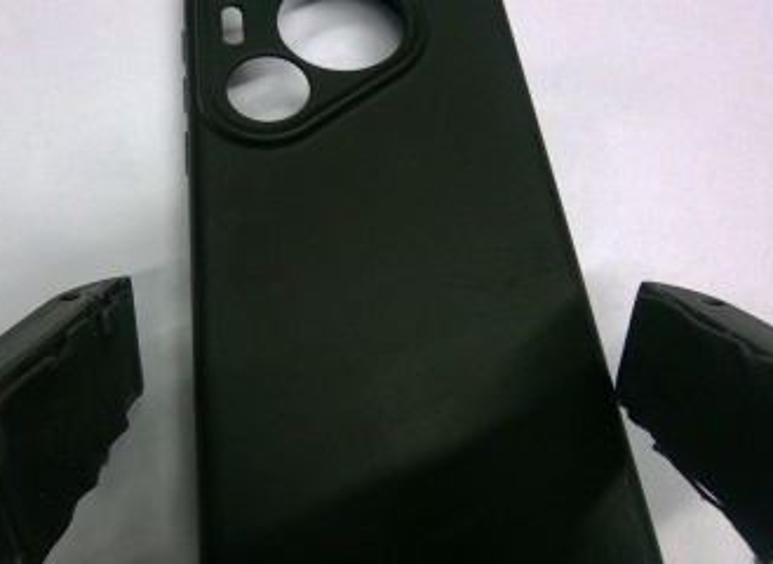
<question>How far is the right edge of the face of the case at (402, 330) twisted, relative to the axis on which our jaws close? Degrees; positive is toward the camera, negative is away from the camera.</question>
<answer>-2</answer>
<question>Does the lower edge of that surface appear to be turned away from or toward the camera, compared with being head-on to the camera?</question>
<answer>Toward.</answer>
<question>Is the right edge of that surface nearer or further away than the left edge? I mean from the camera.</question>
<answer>Further away.</answer>
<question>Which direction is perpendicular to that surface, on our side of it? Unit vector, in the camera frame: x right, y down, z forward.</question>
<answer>[0.14, -0.26, -0.96]</answer>
